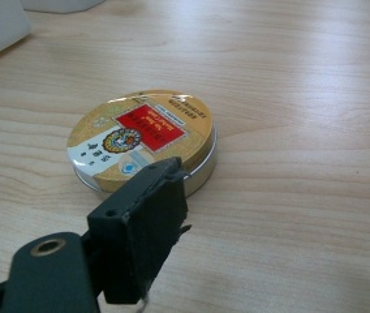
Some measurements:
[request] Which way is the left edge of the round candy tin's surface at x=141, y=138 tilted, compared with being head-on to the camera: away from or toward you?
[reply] away
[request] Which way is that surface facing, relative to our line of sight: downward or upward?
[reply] up
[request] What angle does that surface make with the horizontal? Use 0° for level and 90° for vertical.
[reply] 0 degrees
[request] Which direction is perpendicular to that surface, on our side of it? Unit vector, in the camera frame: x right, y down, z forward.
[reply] [-0.19, -0.70, -0.69]
